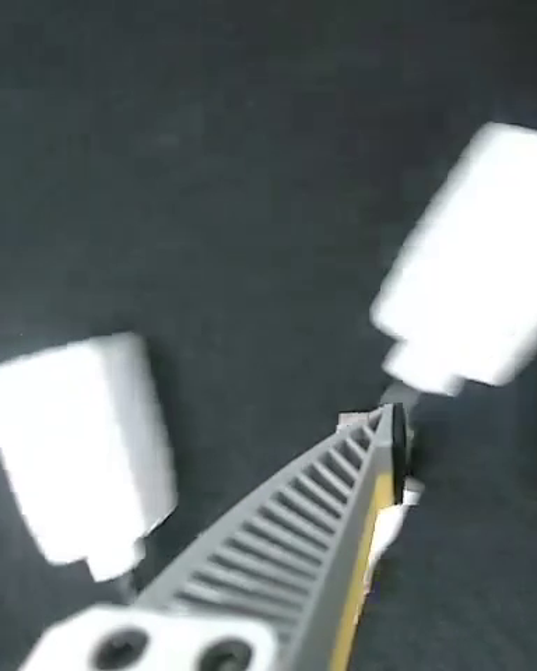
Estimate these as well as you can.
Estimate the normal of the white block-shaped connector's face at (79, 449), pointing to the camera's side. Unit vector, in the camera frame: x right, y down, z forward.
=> (-0.36, 0.17, -0.92)
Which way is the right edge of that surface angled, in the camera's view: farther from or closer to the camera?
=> Closer.
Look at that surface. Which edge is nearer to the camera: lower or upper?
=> Upper.
